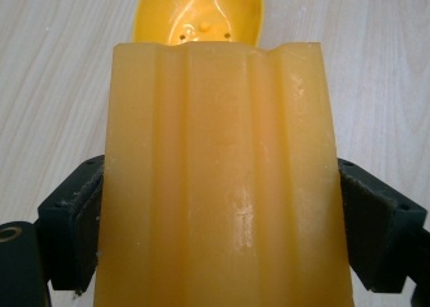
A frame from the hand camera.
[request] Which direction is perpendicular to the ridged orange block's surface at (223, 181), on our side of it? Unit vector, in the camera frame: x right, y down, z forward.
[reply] [0.07, -0.21, -0.98]
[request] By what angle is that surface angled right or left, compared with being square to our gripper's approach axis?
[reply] Left by 1 deg.
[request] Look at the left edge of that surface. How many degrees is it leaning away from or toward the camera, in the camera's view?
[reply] Toward by 6 deg.
